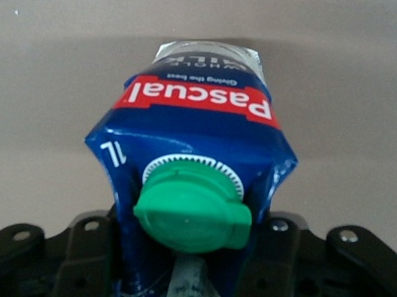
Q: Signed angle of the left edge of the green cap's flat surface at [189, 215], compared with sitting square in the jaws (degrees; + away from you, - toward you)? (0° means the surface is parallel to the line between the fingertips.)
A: 5
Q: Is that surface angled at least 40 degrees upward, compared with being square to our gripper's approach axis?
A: No.
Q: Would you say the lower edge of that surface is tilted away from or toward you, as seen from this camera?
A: Away from me.
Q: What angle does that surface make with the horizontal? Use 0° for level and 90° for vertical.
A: 9 degrees.
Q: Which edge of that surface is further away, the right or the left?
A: The left edge.
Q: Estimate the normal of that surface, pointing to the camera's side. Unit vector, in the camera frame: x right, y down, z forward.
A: [-0.13, 0.54, -0.83]
